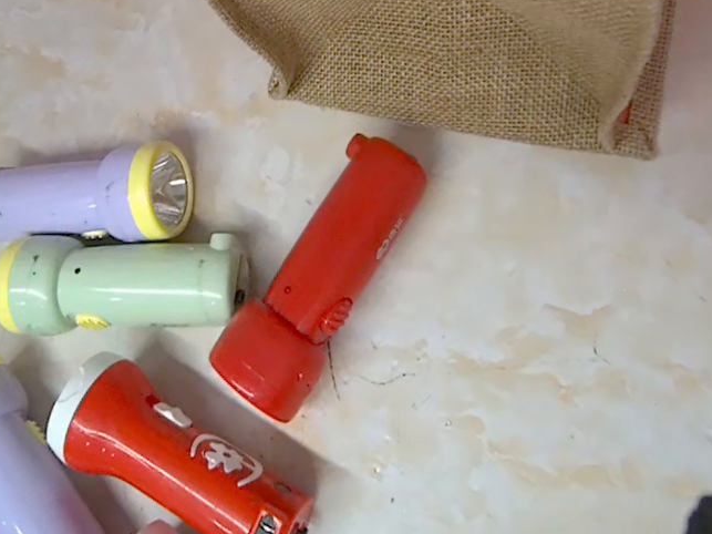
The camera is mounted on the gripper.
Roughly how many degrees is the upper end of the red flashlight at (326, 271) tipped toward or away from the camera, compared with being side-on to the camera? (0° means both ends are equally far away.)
5° away from the camera
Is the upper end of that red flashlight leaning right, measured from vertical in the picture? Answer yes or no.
yes
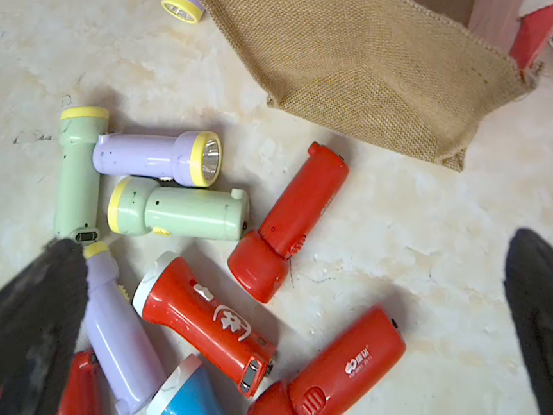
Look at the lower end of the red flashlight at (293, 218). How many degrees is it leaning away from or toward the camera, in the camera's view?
0°
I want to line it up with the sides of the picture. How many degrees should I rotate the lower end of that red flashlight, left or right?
turn it 34° right
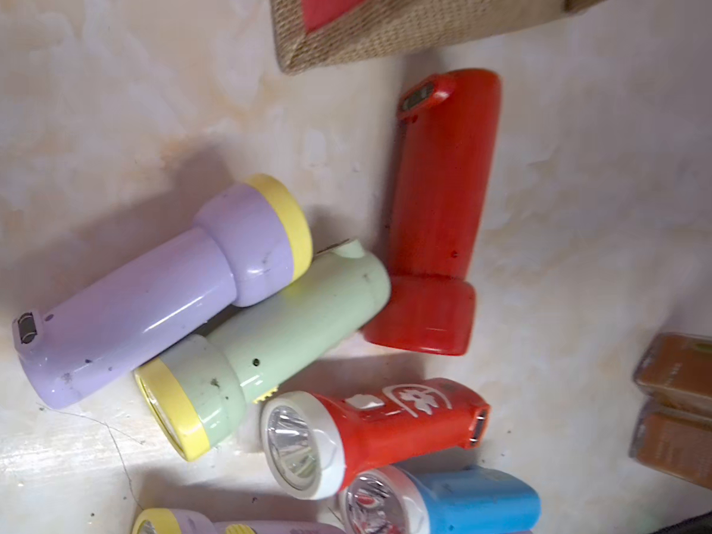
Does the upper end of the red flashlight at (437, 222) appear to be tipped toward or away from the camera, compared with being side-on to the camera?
away from the camera
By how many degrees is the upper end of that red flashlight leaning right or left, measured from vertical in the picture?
7° right
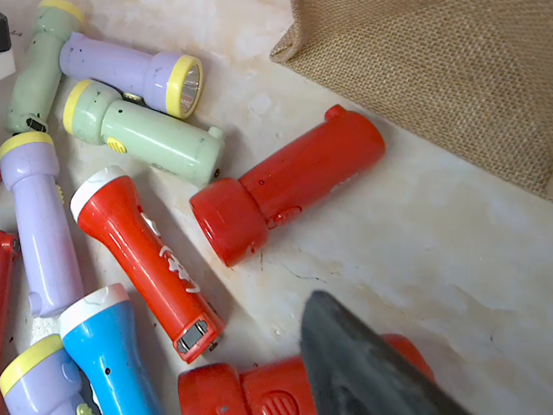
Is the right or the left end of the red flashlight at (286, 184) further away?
the right end
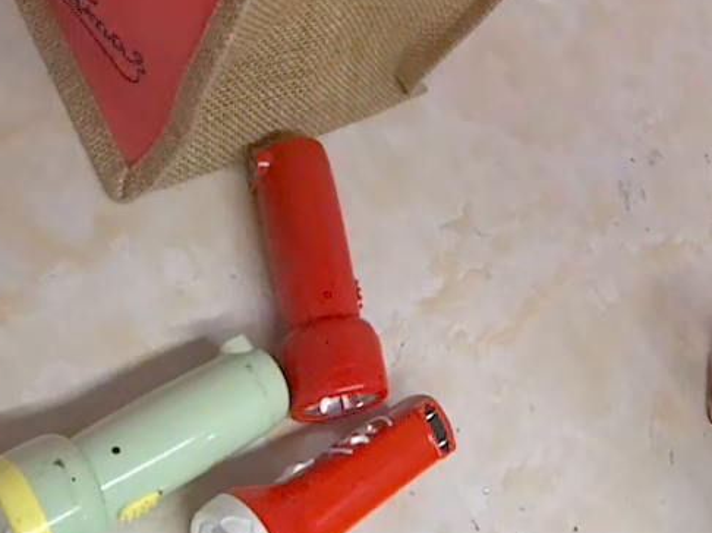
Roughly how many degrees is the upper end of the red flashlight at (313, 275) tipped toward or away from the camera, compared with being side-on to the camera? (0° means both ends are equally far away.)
24° away from the camera
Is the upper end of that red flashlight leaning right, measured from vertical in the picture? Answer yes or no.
no
